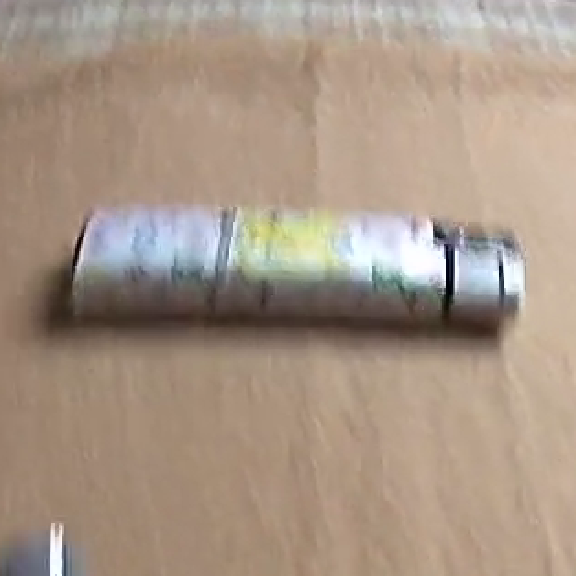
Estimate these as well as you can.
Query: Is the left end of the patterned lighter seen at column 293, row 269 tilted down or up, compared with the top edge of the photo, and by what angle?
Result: up by 3°
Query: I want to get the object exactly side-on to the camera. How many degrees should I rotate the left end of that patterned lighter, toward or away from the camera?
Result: 0°
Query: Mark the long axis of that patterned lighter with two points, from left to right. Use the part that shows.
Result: column 61, row 268 and column 525, row 288
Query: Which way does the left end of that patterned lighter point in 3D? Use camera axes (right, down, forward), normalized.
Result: (-1.00, -0.08, 0.00)
